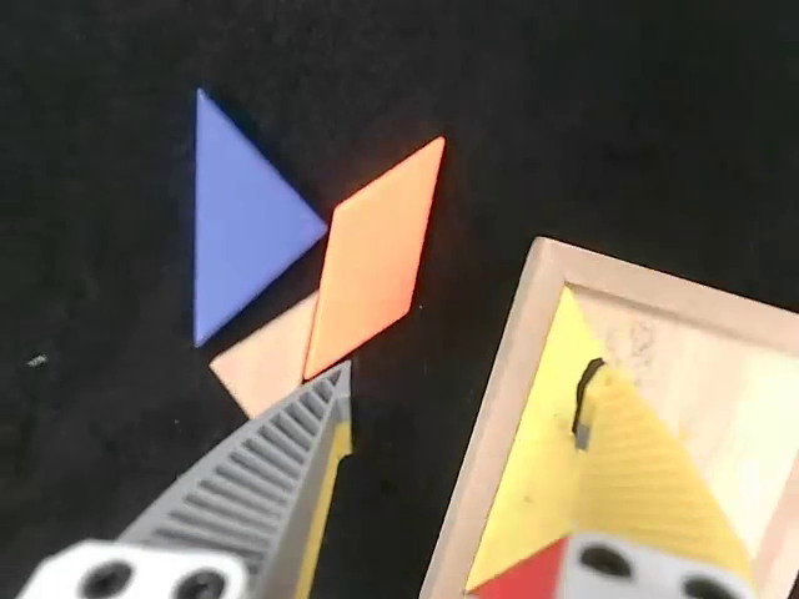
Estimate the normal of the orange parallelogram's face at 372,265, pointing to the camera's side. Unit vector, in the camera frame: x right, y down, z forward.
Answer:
x=0.21, y=0.19, z=-0.96
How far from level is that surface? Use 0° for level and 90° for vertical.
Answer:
5°.
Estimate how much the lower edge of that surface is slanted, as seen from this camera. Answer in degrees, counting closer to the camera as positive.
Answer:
-8
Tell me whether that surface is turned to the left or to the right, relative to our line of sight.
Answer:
To the right.
